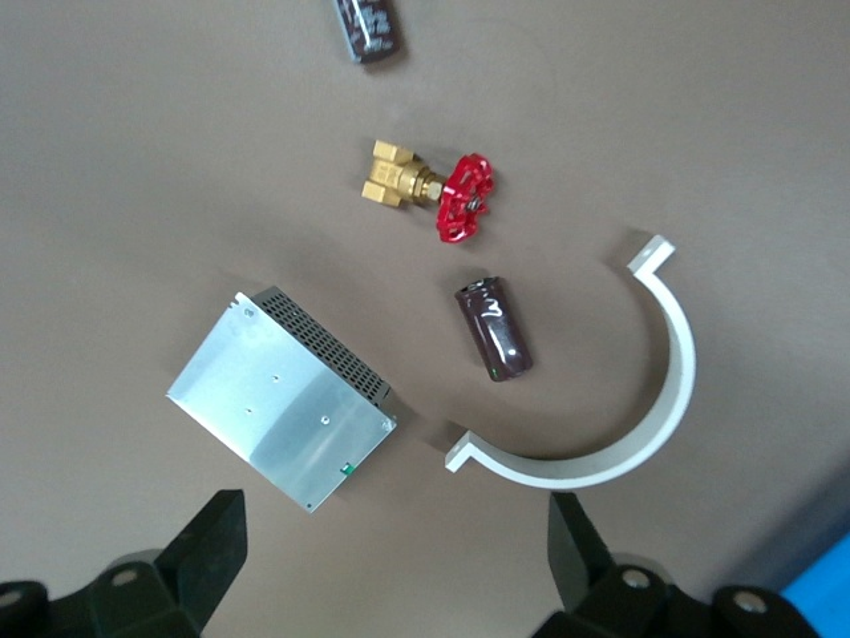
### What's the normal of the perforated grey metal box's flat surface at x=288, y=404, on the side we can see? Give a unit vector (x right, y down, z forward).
x=-0.15, y=0.26, z=-0.95

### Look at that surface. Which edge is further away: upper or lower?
the lower edge

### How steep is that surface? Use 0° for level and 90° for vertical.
0 degrees

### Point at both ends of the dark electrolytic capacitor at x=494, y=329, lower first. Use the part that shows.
x=515, y=376 and x=473, y=282

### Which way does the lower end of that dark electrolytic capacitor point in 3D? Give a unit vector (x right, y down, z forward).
x=0.42, y=0.90, z=0.11

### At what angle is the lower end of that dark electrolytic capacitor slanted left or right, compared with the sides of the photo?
right by 24 degrees

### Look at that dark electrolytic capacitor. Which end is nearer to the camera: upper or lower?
the upper end

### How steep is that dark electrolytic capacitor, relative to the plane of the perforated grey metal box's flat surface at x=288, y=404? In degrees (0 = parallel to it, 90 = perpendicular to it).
4 degrees

